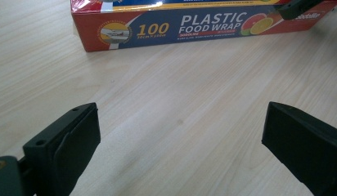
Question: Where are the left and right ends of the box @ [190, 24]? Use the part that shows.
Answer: [75, 29] and [331, 19]

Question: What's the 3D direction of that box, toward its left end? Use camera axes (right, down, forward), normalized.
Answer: (-0.94, 0.15, -0.30)

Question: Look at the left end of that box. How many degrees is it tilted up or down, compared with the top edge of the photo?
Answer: down by 2 degrees

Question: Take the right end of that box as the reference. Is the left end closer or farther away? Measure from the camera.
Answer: closer

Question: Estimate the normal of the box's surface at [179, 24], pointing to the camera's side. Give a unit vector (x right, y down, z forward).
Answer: (0.27, 0.87, -0.41)

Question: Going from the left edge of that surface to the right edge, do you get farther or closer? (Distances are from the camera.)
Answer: farther

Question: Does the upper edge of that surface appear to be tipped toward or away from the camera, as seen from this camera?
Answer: toward the camera

